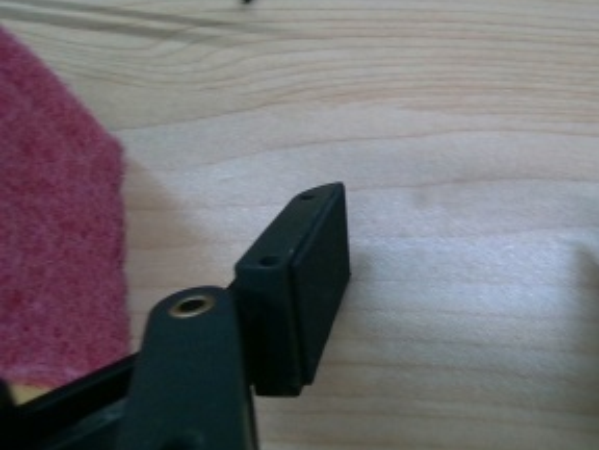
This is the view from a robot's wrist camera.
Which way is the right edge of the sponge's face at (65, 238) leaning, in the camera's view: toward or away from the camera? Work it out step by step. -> Normal (right, down, forward): x=0.95, y=-0.29, z=-0.13
Result: Away
